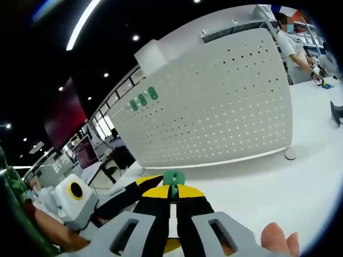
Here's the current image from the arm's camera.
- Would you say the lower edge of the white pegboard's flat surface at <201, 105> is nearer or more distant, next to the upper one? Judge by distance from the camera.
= More distant
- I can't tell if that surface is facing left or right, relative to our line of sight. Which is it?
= Left
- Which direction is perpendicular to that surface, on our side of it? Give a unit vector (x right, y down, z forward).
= (-0.41, 0.47, -0.78)
